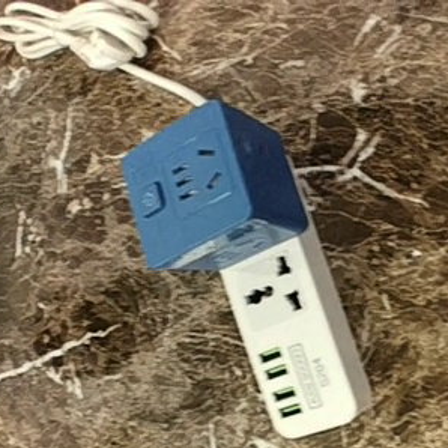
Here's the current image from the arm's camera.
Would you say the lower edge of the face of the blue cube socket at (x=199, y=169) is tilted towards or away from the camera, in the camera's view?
Towards the camera
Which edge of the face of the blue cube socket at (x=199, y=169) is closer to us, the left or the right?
The right edge
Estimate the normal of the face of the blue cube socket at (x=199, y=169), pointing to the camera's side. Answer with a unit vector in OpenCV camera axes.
x=-0.53, y=-0.10, z=-0.84
